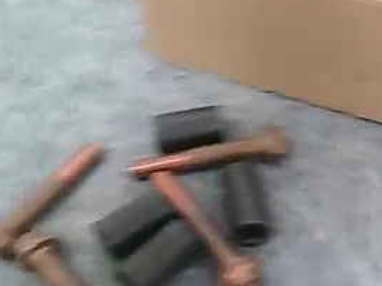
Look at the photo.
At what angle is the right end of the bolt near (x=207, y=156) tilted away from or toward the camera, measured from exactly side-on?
1° away from the camera
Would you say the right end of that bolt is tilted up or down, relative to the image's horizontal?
Up
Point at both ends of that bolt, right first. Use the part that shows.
(x=287, y=143) and (x=128, y=170)
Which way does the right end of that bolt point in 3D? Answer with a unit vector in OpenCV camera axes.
x=0.99, y=-0.17, z=0.00
